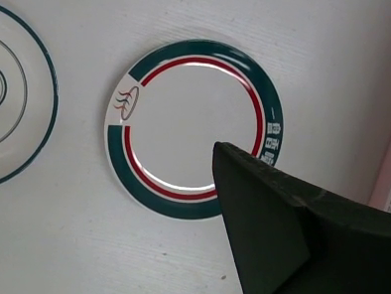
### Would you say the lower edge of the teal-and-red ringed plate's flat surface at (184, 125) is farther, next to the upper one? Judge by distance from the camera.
yes

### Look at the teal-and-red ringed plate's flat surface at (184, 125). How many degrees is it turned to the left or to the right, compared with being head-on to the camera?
15 degrees to the right

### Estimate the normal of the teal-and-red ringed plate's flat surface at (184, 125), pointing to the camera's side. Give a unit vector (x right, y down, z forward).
(0.28, 0.21, -0.93)

